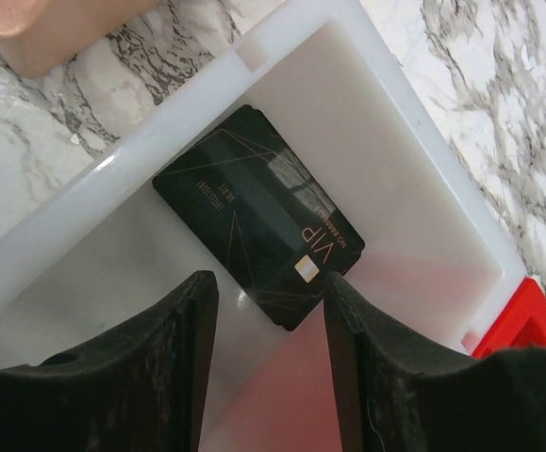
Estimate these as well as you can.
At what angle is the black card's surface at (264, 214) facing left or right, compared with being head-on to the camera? 20 deg right
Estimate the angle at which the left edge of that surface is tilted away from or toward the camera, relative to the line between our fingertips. 23 deg toward
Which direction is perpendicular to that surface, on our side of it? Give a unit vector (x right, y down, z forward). (0.37, 0.07, -0.93)
